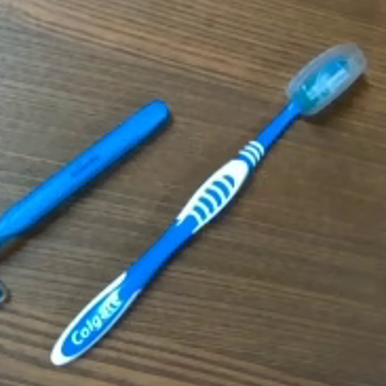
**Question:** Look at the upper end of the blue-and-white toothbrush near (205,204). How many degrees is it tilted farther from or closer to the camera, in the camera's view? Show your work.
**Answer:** Ends: upper (355,45); lower (55,363)
Axis, lower to upper (right, down, forward): (0.68, -0.71, 0.17)
Result: farther from the camera by 11°

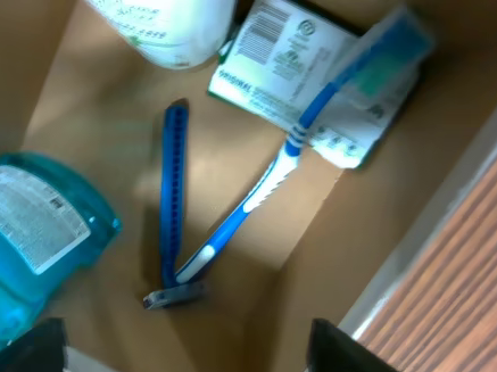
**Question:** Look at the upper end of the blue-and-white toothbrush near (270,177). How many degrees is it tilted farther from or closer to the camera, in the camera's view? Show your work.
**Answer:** Ends: upper (407,8); lower (156,317)
Axis, lower to upper (right, down, forward): (0.57, -0.73, -0.38)
Result: closer to the camera by 24°

